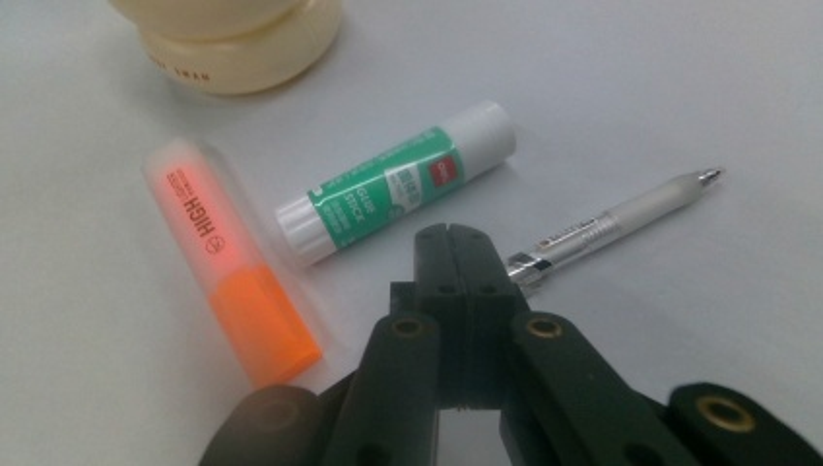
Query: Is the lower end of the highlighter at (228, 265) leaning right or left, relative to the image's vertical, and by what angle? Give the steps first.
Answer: Ends: lower (288, 378); upper (166, 144)
Result: 28 degrees right.
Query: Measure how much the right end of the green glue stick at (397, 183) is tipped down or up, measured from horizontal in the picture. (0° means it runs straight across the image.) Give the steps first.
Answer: Ends: right (508, 119); left (288, 245)
Result: 30 degrees up.
